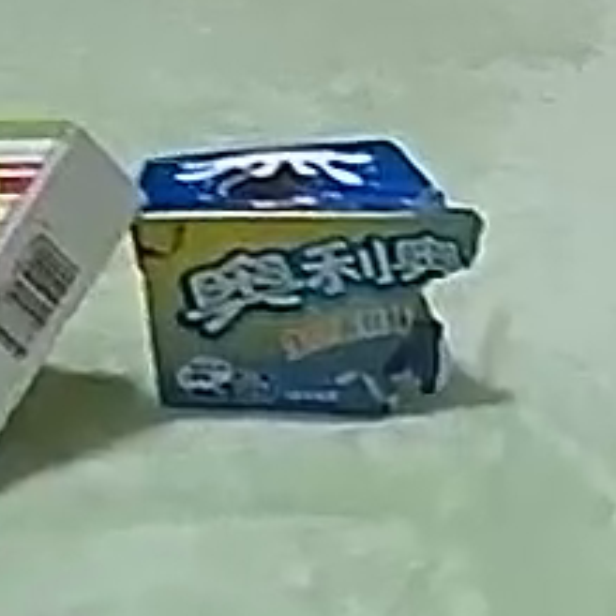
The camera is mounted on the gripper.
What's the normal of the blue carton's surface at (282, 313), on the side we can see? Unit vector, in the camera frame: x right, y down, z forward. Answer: [0.05, 0.32, -0.95]
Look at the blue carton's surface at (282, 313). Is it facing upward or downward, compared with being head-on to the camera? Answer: Down
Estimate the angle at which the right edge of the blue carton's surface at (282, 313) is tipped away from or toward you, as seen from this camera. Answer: 2° away
